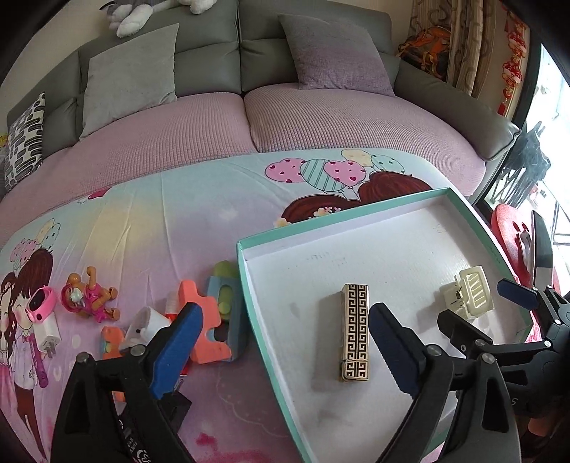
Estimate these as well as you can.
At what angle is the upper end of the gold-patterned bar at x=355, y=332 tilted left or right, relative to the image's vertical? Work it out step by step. Ends: upper x=356, y=283; lower x=353, y=380
Result: 2° right
